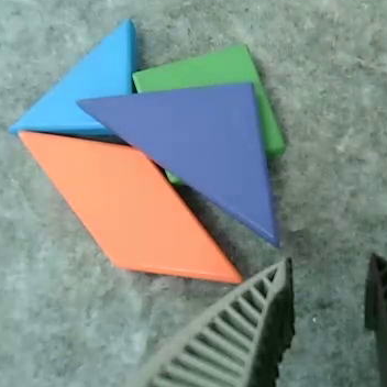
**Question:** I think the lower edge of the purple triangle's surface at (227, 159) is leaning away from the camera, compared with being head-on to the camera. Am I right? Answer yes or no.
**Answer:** No

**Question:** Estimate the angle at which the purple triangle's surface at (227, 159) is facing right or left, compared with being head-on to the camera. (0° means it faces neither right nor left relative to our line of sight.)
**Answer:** 8° left

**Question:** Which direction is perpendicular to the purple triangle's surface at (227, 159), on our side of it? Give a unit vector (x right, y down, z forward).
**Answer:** (-0.19, -0.24, -0.95)

